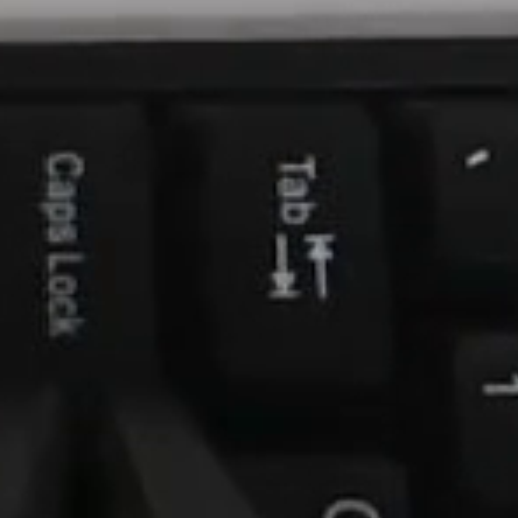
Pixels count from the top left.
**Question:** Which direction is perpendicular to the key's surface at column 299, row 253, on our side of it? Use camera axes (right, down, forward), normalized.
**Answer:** [0.17, -0.26, -0.95]

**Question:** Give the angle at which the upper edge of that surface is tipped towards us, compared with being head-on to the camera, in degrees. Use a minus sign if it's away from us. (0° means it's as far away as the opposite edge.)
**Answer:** -15

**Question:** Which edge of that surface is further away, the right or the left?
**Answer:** Right

